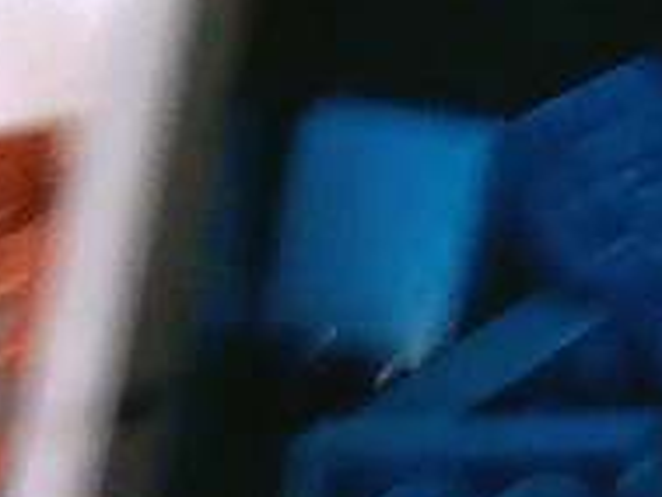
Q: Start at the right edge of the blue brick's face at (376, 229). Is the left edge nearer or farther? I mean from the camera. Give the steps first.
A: Normal (right, down, forward): [-0.16, -0.52, -0.84]
Result: Farther.
